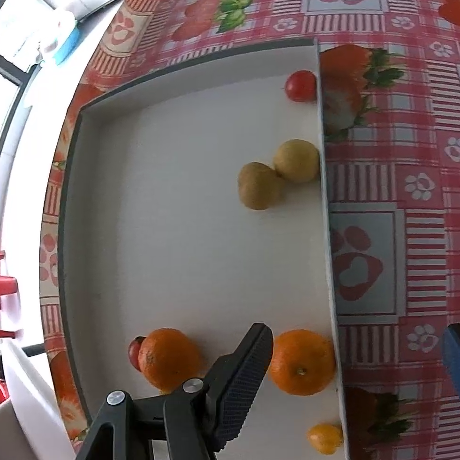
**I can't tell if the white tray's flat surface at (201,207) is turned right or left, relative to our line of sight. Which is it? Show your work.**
Normal (right, down, forward): (-0.38, -0.14, -0.92)
Result: left

